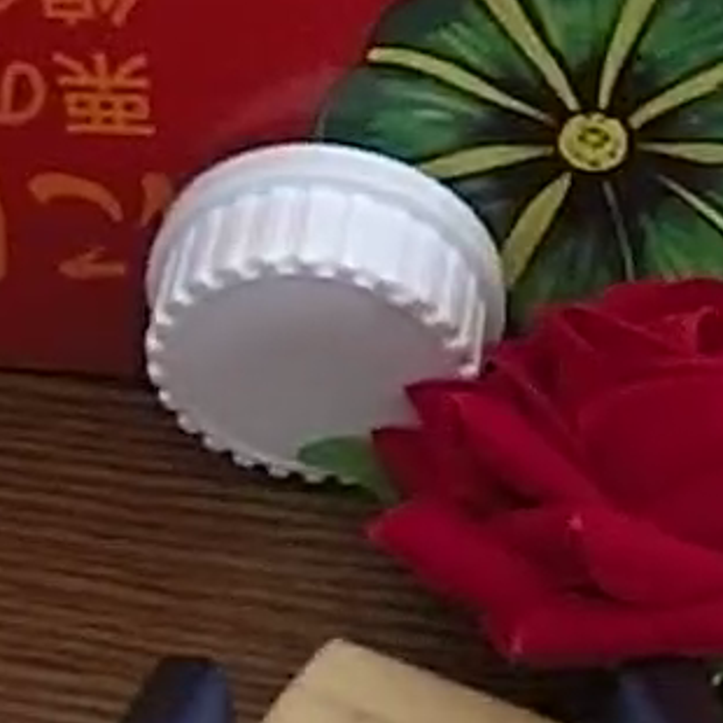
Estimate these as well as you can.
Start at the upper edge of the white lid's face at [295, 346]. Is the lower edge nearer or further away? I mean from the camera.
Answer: further away
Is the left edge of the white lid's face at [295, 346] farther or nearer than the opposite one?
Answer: farther
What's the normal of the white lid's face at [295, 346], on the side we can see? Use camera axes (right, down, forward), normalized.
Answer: (-0.22, 0.61, -0.76)
